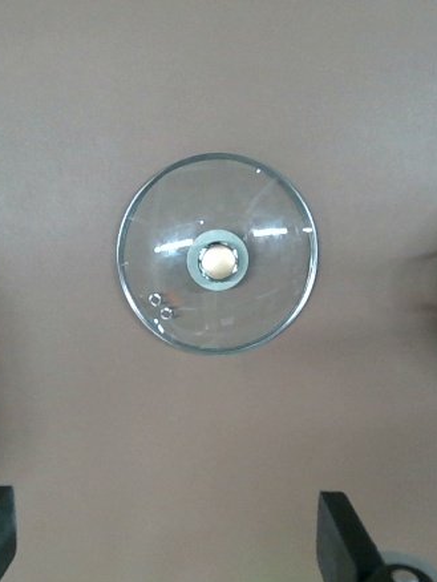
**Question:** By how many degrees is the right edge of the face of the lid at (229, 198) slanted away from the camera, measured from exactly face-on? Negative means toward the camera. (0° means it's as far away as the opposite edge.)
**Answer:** 4

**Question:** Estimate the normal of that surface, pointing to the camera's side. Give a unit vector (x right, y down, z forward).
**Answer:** [0.05, 0.13, -0.99]

